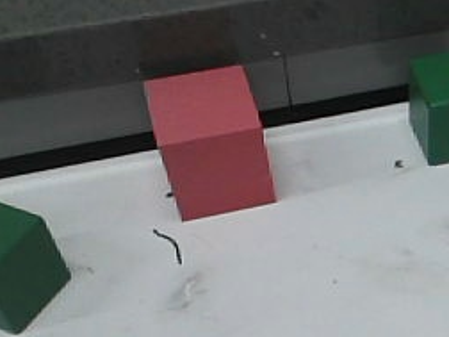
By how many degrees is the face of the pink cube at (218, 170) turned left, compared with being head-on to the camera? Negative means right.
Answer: -13
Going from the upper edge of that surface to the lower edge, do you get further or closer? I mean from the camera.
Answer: Further.
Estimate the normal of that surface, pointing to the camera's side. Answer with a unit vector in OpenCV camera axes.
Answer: [0.17, 0.65, -0.74]
